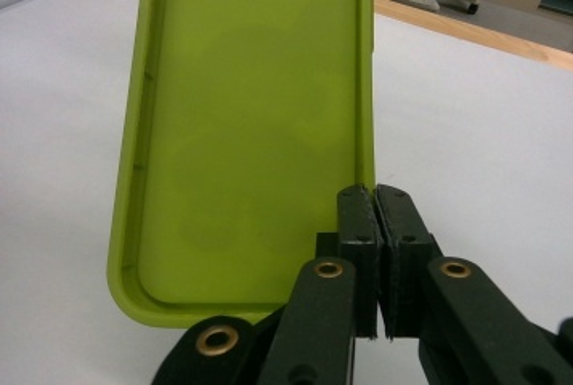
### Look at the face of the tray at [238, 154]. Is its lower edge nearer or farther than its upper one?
Nearer.

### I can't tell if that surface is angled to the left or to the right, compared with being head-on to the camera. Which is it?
To the left.

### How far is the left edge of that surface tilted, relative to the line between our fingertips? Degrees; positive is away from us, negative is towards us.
-2

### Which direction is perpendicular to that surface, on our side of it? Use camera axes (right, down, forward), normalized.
(-0.11, -0.09, -0.99)

